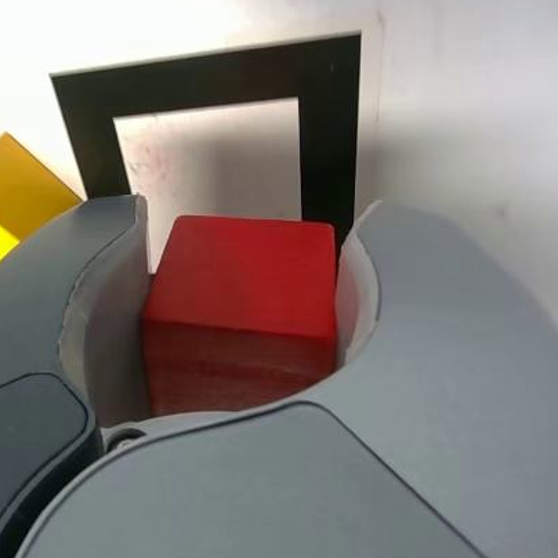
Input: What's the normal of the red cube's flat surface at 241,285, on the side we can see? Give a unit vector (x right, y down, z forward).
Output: (0.05, -0.74, -0.67)
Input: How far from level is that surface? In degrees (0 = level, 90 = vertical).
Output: 89 deg
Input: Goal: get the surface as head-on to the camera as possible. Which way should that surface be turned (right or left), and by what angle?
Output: 0 deg
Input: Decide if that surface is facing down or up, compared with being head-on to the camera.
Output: Up
